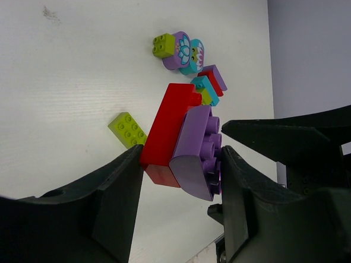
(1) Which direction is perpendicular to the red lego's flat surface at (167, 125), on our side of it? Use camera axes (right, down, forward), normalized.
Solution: (-0.23, -0.59, -0.78)
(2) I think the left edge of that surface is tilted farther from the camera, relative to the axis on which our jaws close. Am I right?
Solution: Yes.
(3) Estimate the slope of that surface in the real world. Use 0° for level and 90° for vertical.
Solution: 67°.
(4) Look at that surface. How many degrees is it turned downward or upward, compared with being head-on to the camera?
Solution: 39° upward.
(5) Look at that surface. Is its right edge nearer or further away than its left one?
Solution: Nearer.
